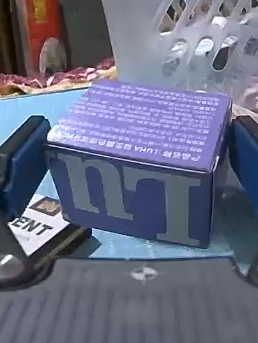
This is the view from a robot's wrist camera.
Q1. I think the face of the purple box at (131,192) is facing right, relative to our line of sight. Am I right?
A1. no

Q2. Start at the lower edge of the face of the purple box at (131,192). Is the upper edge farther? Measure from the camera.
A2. no

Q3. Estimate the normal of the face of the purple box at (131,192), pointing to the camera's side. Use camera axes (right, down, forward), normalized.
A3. [-0.31, 0.62, -0.72]

